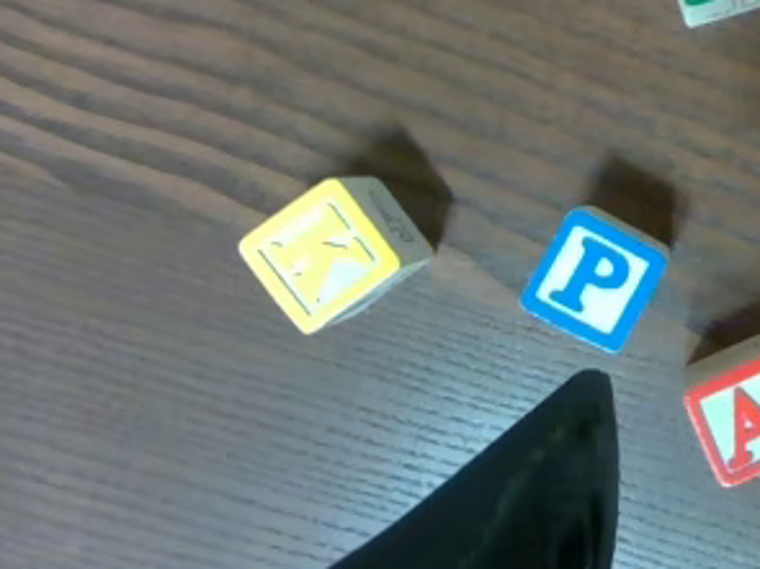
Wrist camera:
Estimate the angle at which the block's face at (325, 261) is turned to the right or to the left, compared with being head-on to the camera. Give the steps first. Normal (right, down, forward): [-0.33, 0.10, -0.94]
Result: 22° to the left.
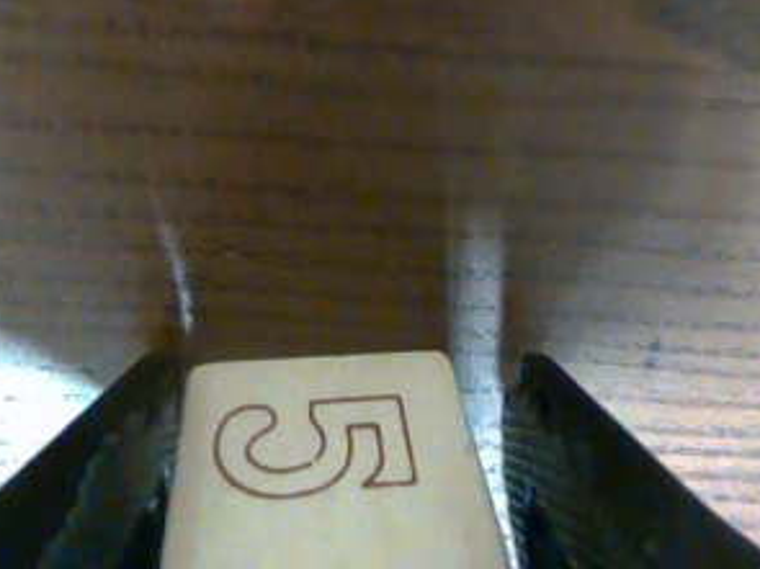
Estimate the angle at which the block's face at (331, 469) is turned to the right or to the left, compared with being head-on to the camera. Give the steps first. Normal (right, down, forward): [0.04, -0.77, -0.64]
Result: 0°.
